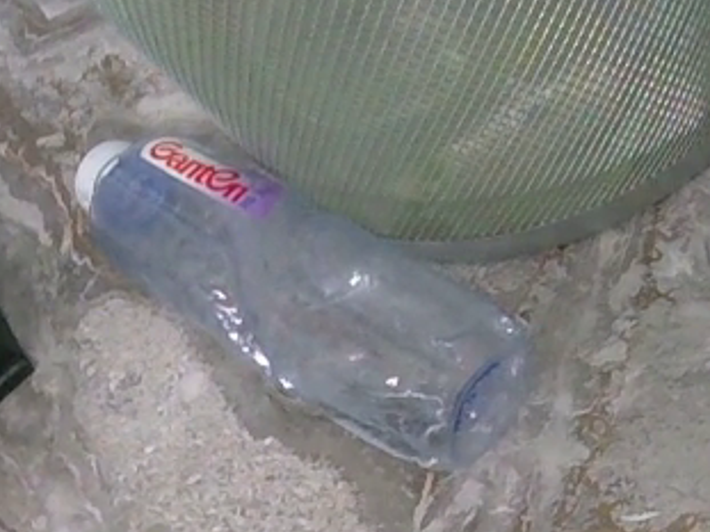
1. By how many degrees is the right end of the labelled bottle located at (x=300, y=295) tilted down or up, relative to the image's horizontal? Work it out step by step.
Ends: right (x=507, y=431); left (x=87, y=153)
Result: 34 degrees down.
